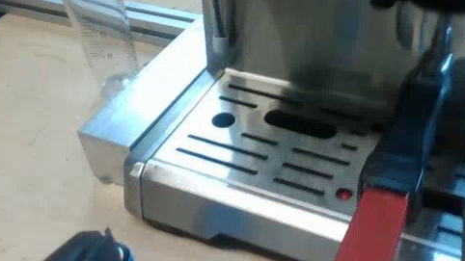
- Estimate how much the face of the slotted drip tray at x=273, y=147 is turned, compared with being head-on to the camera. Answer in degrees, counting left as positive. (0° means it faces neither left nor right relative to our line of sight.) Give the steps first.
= Normal (right, down, forward): (-0.11, -0.74, -0.66)
Result: 6
